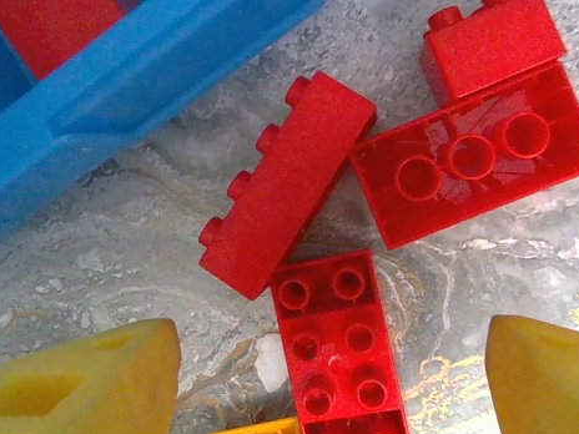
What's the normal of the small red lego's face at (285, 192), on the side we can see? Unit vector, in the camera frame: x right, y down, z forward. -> x=-0.19, y=0.10, z=-0.98
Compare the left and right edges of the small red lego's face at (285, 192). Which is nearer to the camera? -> the right edge
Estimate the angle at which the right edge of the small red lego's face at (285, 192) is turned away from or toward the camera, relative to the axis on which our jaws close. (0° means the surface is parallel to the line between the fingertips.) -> toward the camera by 6°
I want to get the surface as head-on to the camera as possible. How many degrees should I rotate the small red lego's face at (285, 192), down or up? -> turn it up by 3°
